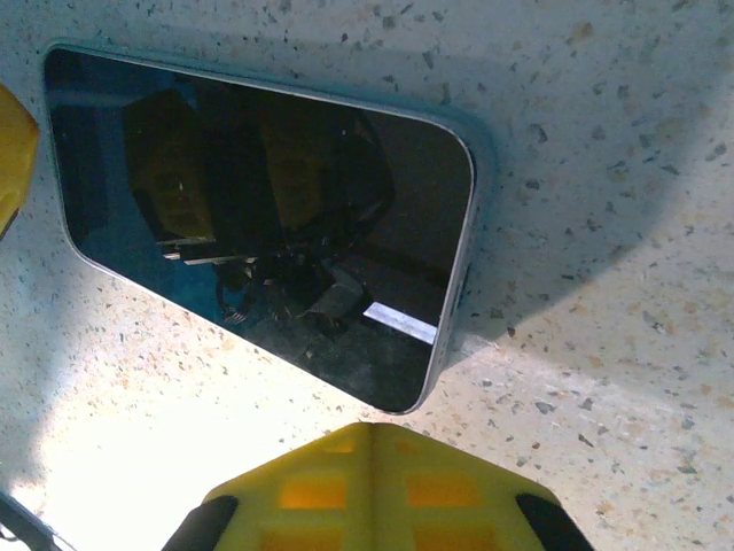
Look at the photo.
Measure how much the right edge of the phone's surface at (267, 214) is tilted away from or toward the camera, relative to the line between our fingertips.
28° toward the camera
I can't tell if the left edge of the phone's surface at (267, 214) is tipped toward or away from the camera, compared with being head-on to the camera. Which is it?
away from the camera
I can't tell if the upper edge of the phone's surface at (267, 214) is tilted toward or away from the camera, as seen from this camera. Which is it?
toward the camera
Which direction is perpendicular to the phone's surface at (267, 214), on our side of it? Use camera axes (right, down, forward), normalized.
[-0.48, 0.31, -0.82]
